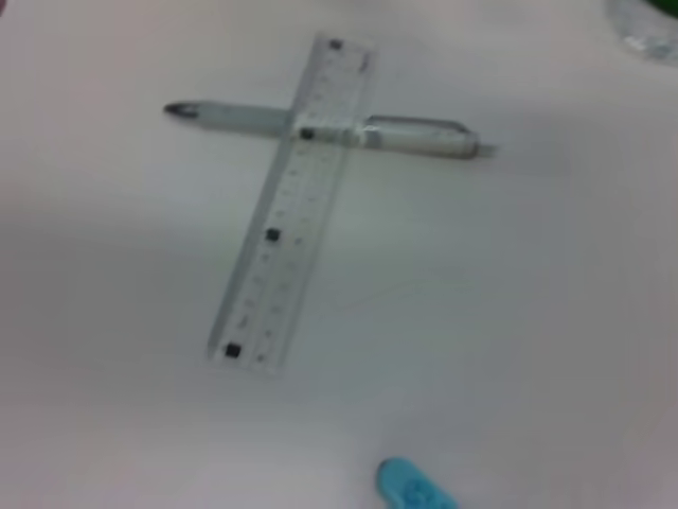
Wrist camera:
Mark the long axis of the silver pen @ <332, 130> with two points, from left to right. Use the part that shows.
<164, 111> and <495, 146>
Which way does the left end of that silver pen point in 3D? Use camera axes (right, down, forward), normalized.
x=-0.99, y=-0.11, z=0.02
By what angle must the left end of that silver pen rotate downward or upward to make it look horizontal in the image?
Turn it 6 deg down.
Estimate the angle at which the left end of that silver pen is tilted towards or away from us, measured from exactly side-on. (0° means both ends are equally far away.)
3 deg away.
